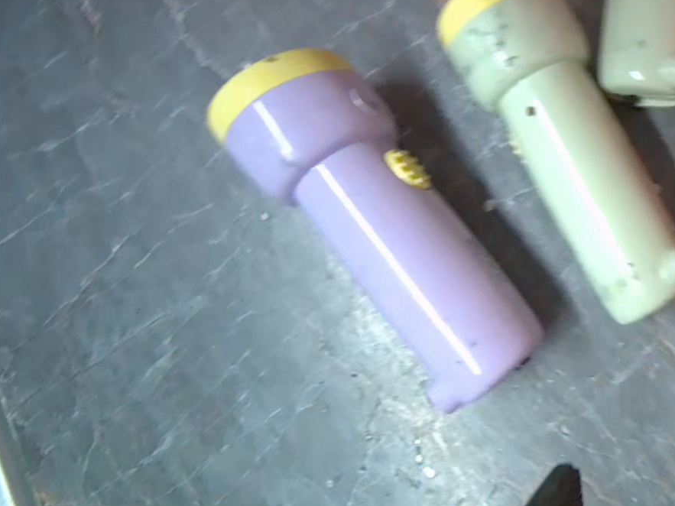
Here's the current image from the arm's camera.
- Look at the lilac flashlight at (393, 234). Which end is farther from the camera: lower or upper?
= Upper.
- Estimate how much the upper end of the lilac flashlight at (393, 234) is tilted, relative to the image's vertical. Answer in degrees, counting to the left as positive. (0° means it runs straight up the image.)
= 38
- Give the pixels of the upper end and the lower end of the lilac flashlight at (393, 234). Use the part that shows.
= (260, 61) and (504, 378)
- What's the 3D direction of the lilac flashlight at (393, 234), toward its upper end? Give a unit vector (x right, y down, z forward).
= [-0.55, -0.79, 0.25]
